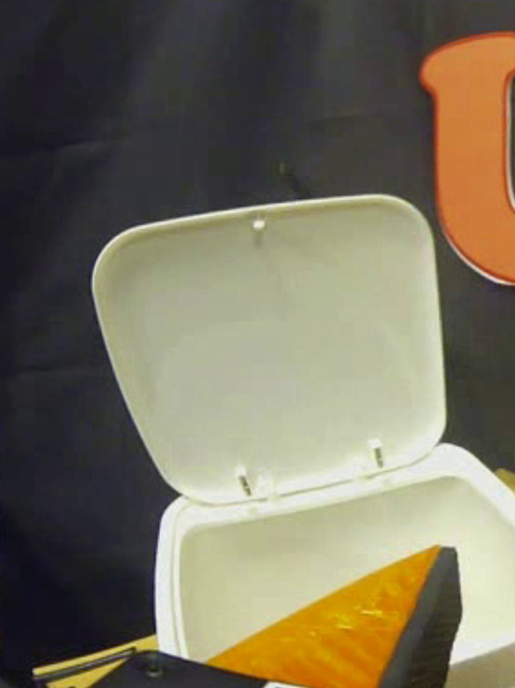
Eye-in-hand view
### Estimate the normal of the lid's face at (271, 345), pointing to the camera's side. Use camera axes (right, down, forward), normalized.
[0.09, 0.40, -0.91]

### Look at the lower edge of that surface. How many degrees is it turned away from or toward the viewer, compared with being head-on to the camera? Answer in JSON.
{"direction": "away", "degrees": 24}

